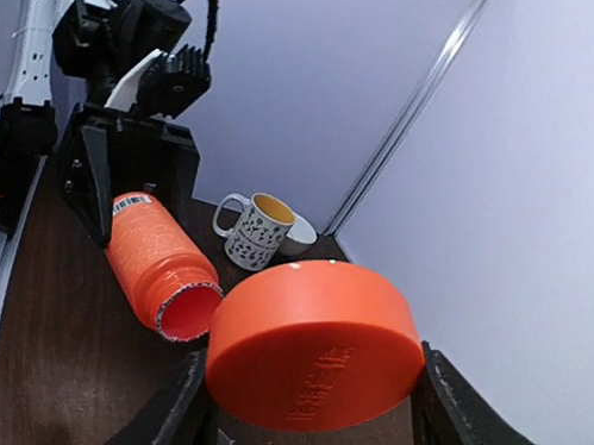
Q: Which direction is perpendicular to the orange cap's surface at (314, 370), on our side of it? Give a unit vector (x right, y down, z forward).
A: [0.04, 0.55, -0.83]
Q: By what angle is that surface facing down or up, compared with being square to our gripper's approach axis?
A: 0°.
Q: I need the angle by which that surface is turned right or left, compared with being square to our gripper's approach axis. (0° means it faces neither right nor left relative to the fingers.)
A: Right by 4°.
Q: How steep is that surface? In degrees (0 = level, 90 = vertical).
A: 87°.
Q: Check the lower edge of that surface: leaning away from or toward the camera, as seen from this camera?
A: Away from the camera.
